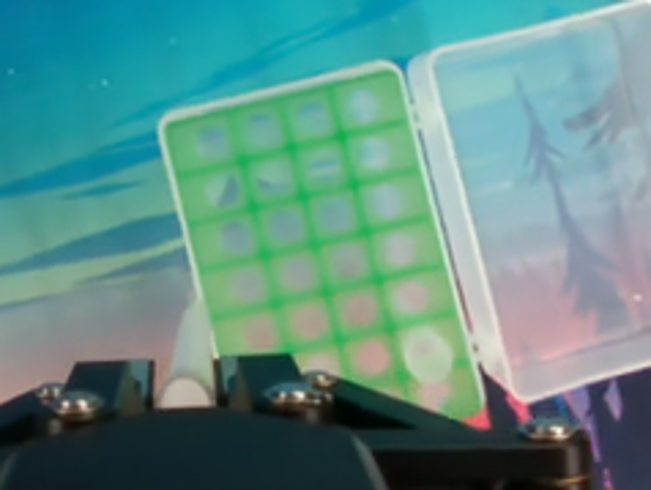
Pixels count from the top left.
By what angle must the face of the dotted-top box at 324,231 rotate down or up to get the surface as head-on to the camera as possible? Turn it 7° up
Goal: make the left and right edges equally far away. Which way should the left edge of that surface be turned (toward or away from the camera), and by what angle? Turn it 2° away from the camera
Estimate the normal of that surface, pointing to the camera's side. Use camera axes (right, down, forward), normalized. (0.03, 0.13, -0.99)
